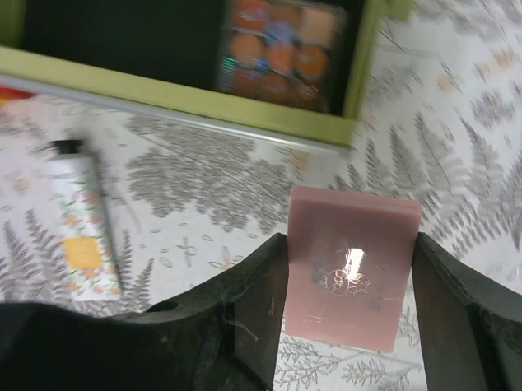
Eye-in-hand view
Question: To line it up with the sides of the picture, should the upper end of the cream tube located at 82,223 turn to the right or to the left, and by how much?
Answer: Turn it to the right by 11 degrees

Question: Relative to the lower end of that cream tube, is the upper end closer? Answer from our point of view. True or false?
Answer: True

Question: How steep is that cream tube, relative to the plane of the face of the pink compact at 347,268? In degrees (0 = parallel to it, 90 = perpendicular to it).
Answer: 7 degrees

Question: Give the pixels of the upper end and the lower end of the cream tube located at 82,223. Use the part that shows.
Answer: 66,140 and 98,304

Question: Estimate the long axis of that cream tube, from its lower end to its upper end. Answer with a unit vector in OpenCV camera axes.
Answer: (-0.06, -0.97, -0.22)

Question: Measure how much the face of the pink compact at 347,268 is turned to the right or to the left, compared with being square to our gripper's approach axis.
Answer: To the left by 9 degrees

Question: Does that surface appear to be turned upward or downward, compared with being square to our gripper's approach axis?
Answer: Upward

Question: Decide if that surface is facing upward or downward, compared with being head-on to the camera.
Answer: Downward

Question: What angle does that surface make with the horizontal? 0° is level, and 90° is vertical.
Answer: 18 degrees

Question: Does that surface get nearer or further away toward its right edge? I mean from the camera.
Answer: Nearer

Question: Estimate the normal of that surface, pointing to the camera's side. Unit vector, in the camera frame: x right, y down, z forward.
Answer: (-0.37, 0.34, -0.86)

